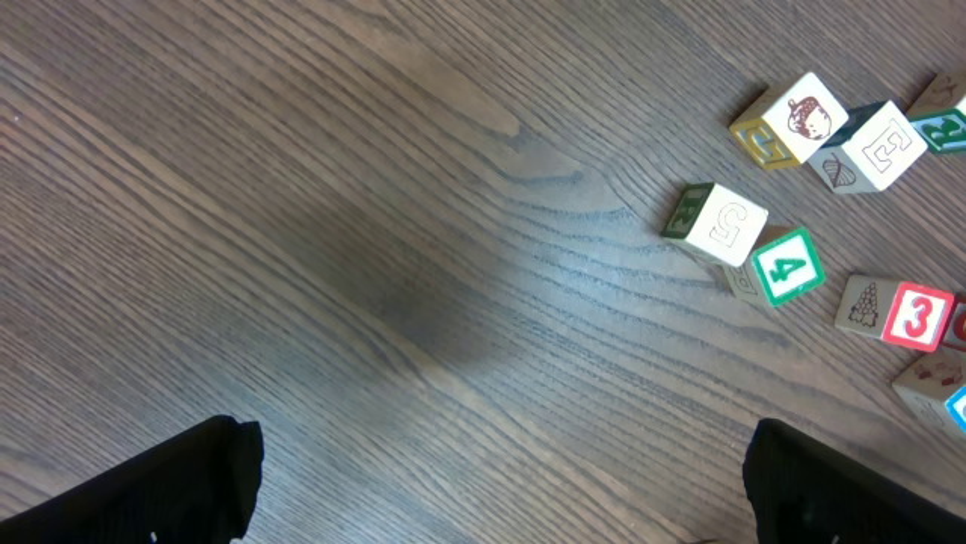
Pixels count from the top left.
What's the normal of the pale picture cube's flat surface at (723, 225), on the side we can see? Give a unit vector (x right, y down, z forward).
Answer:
x=0.03, y=0.13, z=-0.99
